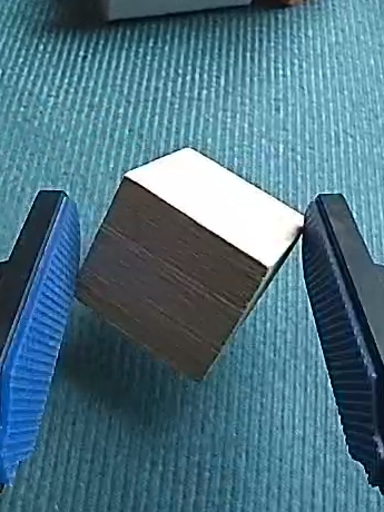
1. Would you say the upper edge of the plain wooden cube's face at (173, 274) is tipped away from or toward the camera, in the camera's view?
toward
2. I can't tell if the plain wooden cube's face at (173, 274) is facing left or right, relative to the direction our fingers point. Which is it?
left
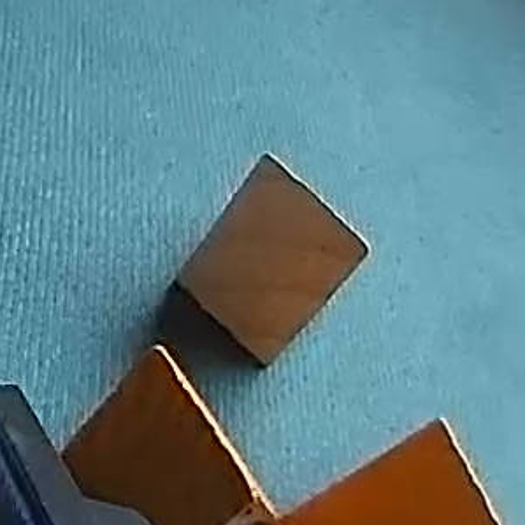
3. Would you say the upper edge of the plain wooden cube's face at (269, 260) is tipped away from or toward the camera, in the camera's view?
toward
